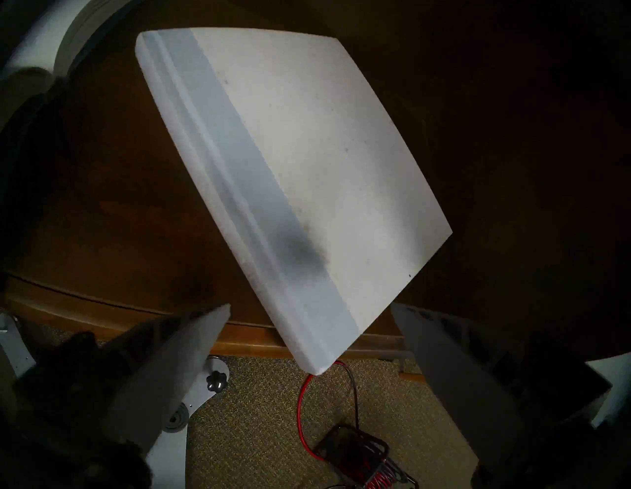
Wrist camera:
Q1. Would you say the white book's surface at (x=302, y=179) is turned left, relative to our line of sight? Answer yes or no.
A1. no

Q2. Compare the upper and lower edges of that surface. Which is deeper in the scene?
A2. the upper edge

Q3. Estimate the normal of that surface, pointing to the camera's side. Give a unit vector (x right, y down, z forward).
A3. (0.52, -0.24, -0.82)

